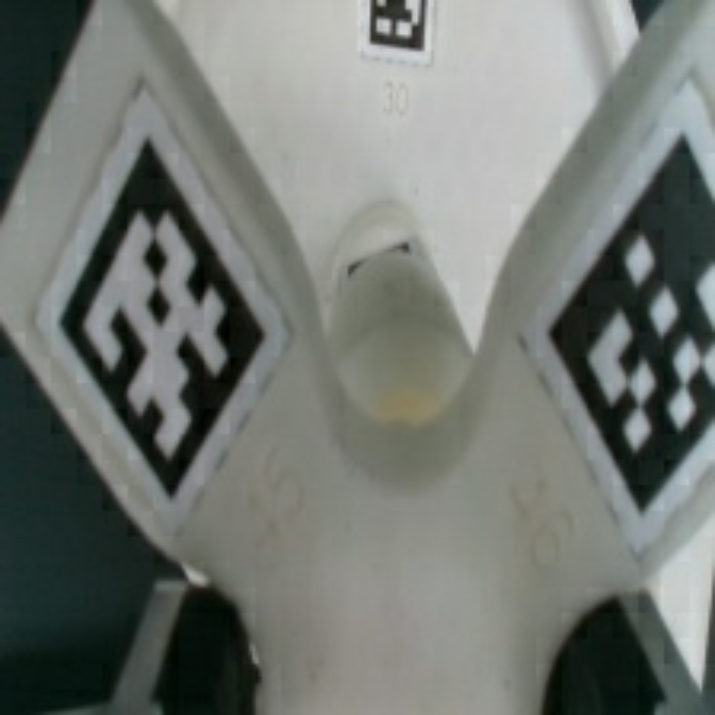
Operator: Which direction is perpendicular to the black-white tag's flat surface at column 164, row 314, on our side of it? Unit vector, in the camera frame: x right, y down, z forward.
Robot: x=0.00, y=0.36, z=-0.93
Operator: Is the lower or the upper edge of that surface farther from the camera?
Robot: the lower edge
